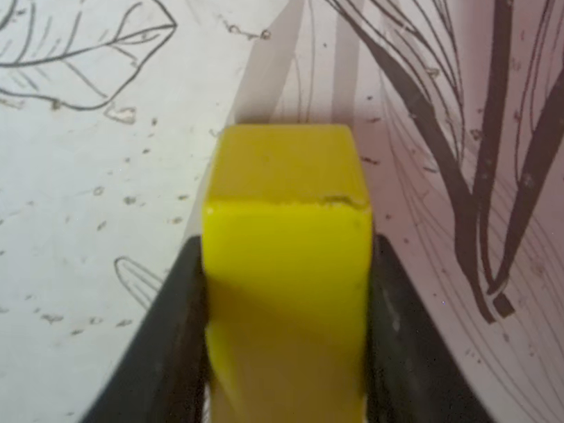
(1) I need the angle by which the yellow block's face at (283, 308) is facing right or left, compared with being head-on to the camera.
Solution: right by 3 deg
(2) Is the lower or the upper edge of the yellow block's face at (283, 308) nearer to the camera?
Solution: upper
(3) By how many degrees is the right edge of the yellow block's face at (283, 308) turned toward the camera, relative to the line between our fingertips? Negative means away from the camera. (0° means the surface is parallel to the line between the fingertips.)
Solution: -3
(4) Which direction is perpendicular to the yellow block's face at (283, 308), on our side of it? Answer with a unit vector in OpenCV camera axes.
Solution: (0.04, 0.53, -0.85)
